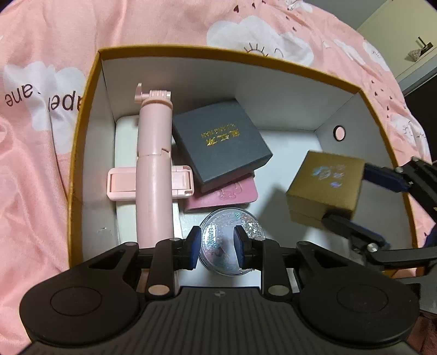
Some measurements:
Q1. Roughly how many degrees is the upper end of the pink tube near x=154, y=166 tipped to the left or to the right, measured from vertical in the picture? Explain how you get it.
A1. Ends: upper x=161, y=85; lower x=154, y=247
Result: Right by 3 degrees.

